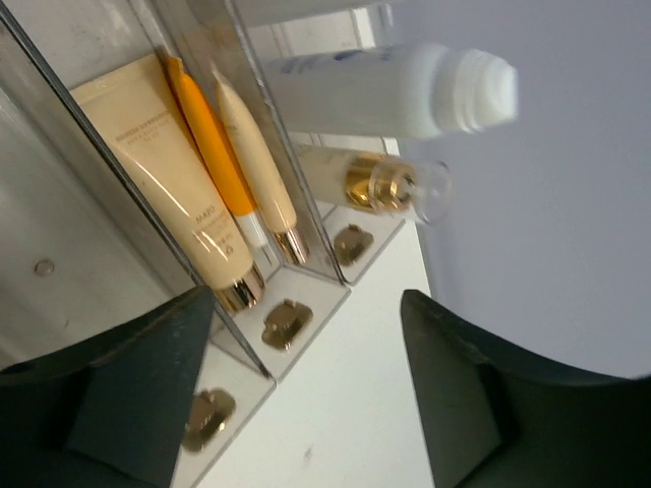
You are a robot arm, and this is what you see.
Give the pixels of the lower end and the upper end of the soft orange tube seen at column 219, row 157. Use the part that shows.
column 261, row 247 and column 170, row 55
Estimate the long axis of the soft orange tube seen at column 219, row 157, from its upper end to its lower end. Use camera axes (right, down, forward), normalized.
x=0.26, y=0.75, z=0.61
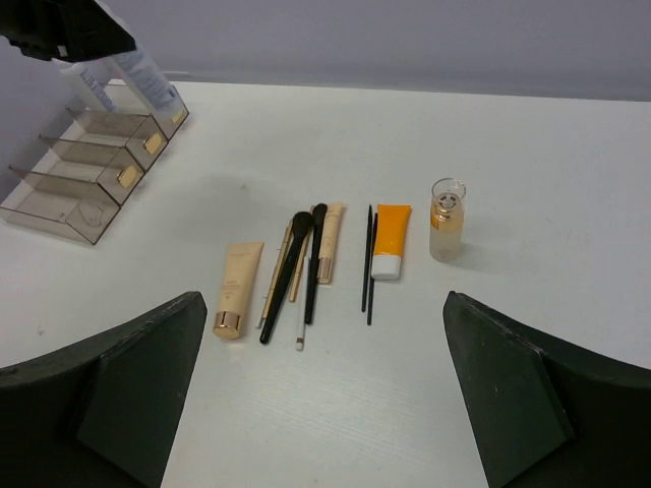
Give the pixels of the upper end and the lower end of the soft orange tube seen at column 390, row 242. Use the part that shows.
column 395, row 203 and column 384, row 280
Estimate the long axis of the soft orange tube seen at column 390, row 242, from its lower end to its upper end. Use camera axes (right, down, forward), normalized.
x=0.20, y=-0.79, z=0.58
